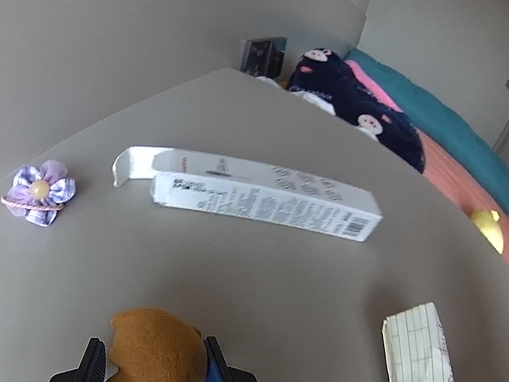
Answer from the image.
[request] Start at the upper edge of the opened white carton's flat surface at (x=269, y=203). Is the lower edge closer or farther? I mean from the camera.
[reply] Farther.
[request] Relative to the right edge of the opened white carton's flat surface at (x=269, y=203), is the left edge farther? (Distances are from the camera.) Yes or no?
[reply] No.
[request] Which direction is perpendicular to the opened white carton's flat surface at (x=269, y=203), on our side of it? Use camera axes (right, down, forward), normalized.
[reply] [0.14, 0.61, -0.78]
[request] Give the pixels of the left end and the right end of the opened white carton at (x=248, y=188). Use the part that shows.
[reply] (x=113, y=168) and (x=380, y=223)
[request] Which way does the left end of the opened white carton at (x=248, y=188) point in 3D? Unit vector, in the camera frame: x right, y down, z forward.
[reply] [-0.95, -0.18, -0.26]
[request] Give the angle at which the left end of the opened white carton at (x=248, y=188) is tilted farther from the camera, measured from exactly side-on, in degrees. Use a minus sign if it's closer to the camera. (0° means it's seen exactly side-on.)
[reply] -17
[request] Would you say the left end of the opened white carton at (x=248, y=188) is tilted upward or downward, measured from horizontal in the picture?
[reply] Upward.
